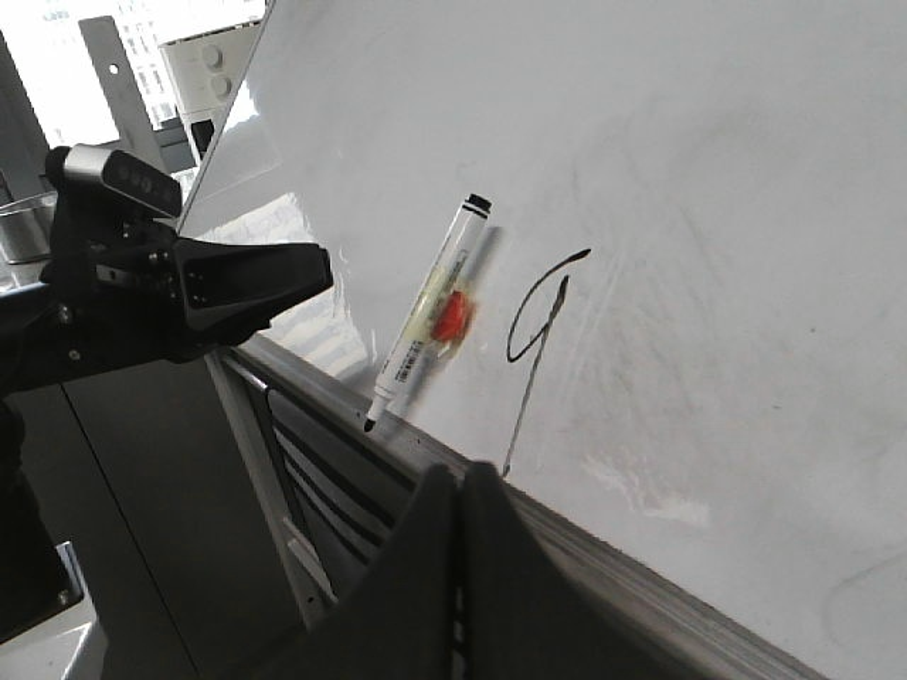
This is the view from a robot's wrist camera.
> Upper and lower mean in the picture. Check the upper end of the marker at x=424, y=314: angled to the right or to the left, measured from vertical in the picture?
to the right
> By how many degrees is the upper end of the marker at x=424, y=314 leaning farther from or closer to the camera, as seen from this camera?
6 deg closer to the camera
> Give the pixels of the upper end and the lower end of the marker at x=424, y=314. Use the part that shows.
x=481, y=197 and x=367, y=431
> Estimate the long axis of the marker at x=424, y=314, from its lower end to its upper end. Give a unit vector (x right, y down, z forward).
x=0.44, y=-0.89, z=-0.12
